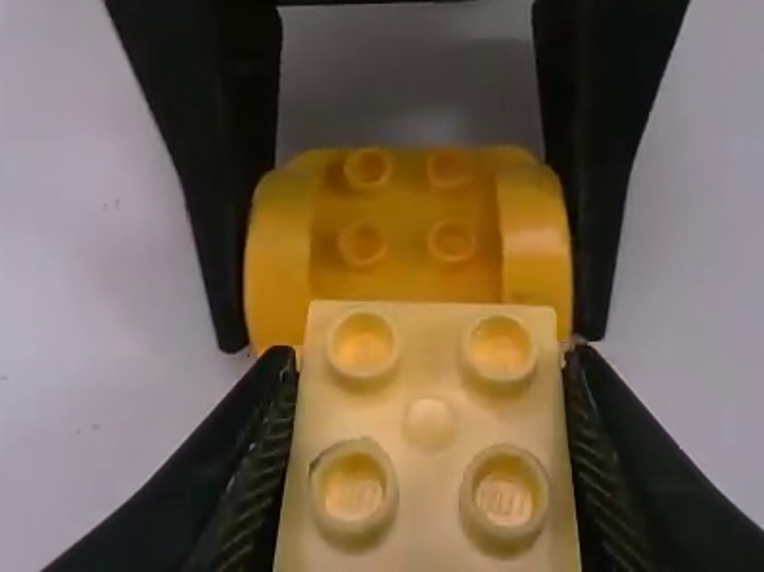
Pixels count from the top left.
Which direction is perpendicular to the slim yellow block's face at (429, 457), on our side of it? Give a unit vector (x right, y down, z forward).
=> x=-0.06, y=-0.42, z=-0.90
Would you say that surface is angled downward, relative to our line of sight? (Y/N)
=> N
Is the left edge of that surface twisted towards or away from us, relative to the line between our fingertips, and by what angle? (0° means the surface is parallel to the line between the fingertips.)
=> 1 degree away.
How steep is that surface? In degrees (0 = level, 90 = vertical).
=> 1 degree.
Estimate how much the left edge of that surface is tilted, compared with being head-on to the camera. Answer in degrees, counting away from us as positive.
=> 0
